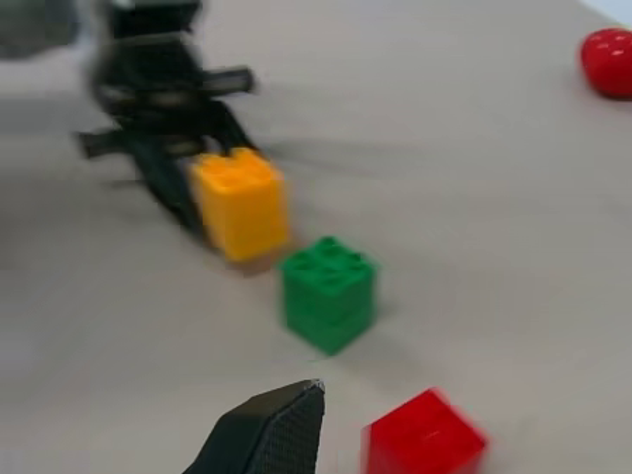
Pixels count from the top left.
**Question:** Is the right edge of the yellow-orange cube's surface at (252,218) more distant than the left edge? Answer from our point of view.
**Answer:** yes

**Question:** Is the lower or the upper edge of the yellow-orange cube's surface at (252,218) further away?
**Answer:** the lower edge

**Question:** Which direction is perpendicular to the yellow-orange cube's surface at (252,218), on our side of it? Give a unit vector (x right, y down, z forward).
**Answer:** (0.52, 0.50, -0.69)

